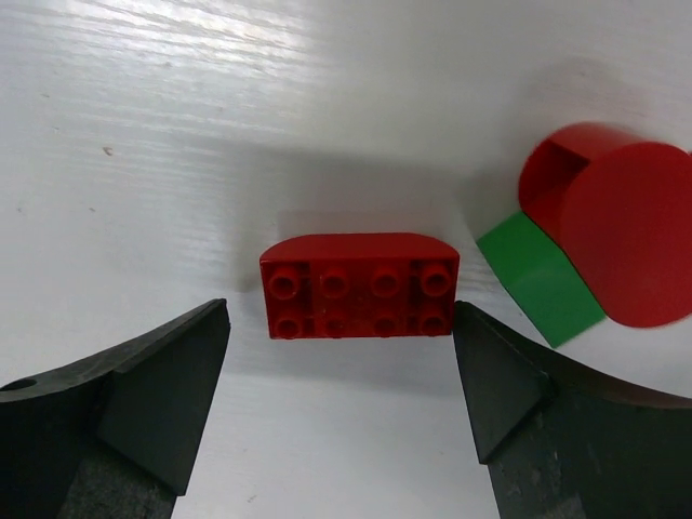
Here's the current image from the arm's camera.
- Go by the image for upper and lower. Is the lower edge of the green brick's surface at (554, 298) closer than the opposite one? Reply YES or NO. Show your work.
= Normal (right, down, forward): [-0.01, 0.44, -0.90]
Result: NO
